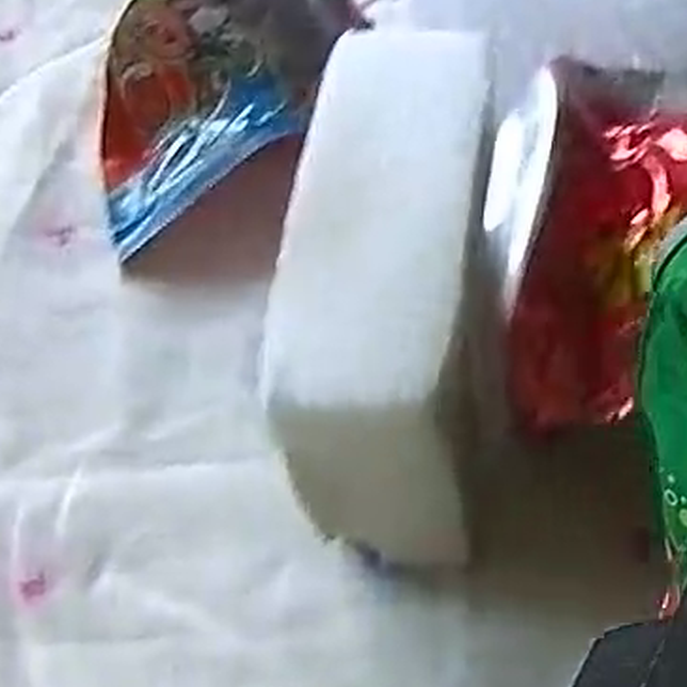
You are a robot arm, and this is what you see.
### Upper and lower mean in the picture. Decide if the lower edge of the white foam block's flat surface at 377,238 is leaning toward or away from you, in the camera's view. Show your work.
Normal (right, down, forward): [-0.21, -0.58, -0.79]
Result: toward

